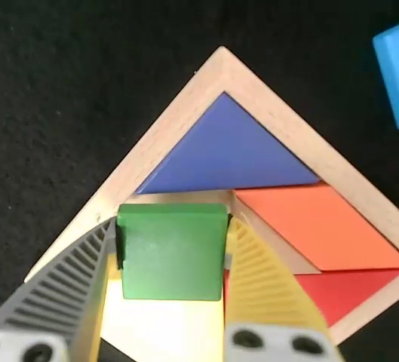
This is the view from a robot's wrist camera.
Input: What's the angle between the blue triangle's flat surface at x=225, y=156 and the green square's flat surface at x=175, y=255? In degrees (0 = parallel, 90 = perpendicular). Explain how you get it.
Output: Normal (right, down, forward): (0.07, 0.33, -0.94)
Other normal: (0.09, 0.34, -0.94)
Result: 1 degree
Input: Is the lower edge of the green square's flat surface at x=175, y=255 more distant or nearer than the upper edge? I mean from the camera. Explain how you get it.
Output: Normal (right, down, forward): (0.09, 0.34, -0.94)
Result: More distant
